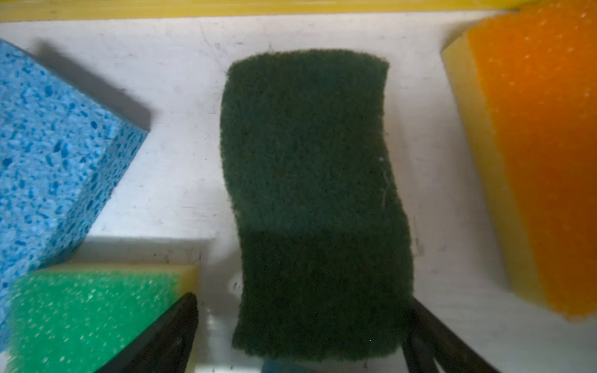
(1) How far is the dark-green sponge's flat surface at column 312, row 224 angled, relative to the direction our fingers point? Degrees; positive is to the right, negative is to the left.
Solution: -8
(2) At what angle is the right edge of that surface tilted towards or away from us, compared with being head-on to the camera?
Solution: towards by 2 degrees
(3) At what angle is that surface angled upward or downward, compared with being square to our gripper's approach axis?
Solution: up by 31 degrees
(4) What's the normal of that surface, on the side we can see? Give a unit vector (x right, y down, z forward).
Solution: [-0.10, -0.05, -0.99]
